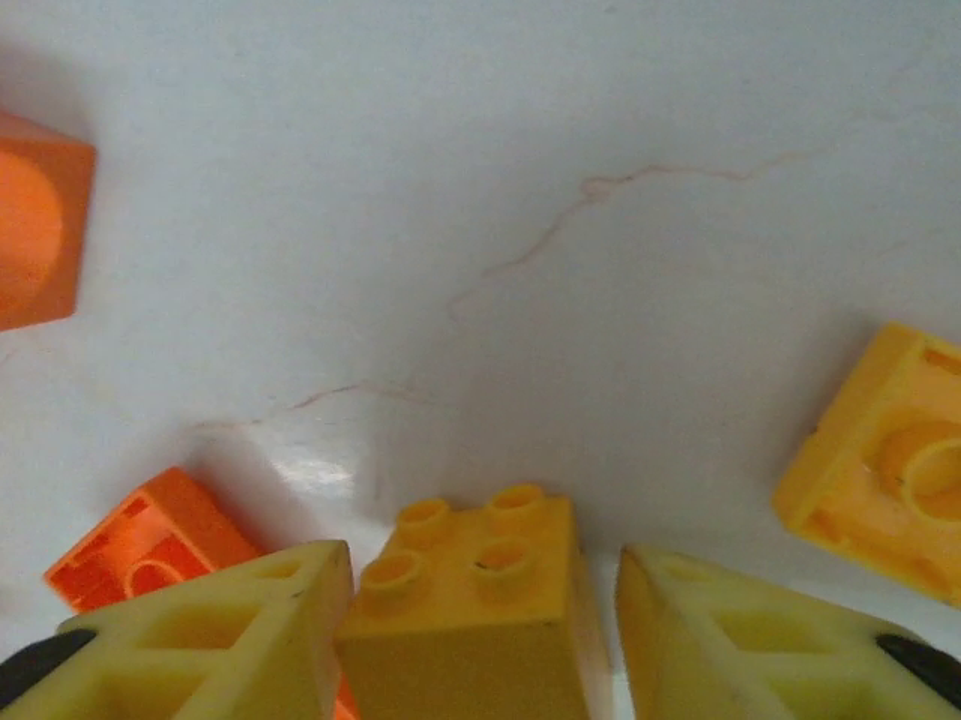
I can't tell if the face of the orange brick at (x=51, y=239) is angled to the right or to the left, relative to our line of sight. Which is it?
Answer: To the right
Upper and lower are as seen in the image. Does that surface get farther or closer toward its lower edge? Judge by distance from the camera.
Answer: Farther
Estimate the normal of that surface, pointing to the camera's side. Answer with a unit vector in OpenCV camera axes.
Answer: x=0.85, y=0.43, z=-0.31
